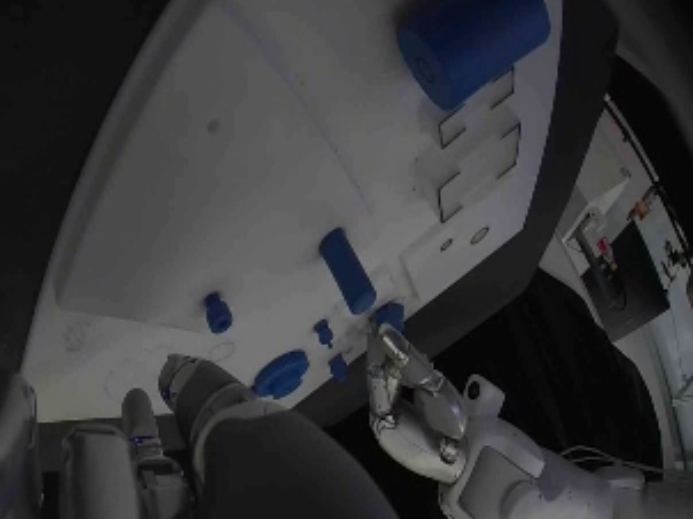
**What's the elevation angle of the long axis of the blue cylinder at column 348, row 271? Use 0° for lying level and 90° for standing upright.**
85°

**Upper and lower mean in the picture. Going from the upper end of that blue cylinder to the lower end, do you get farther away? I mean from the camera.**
no

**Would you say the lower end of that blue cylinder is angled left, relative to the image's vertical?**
no

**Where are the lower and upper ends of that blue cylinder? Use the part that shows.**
column 367, row 308 and column 328, row 234

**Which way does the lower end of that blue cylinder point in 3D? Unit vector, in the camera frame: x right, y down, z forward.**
(0.50, 0.75, -0.43)

